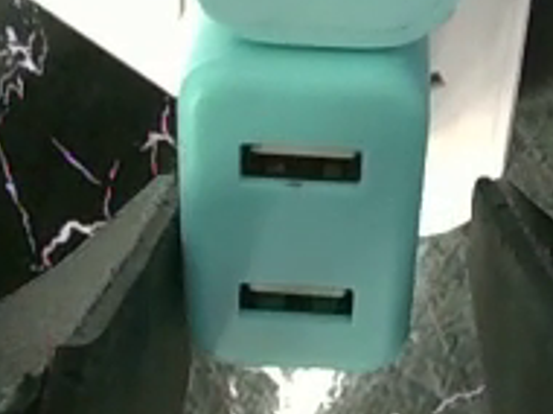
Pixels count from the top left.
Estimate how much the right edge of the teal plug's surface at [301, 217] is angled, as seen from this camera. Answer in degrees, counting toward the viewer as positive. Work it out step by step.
Normal (right, down, forward): (-0.10, 0.56, -0.82)
Result: 6
